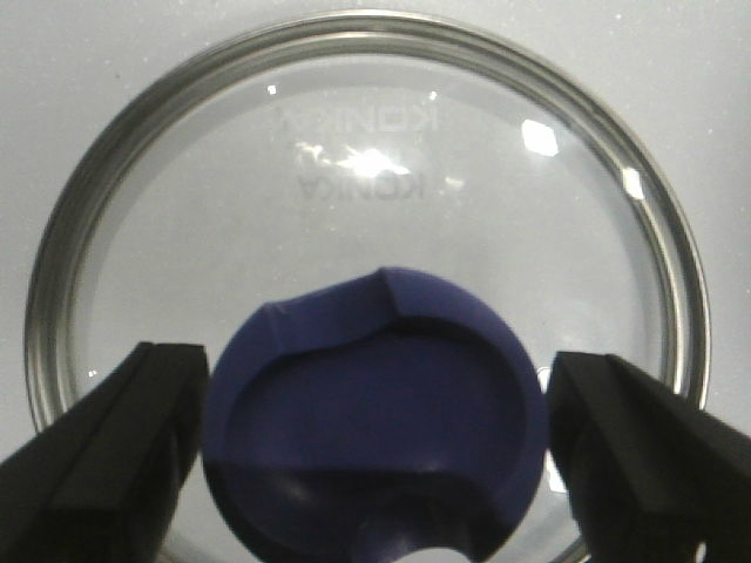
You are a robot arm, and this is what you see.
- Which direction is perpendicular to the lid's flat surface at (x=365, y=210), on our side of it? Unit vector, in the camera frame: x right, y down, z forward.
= (-0.01, 0.15, -0.99)
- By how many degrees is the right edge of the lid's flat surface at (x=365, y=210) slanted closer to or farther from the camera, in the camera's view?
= Closer by 2 degrees
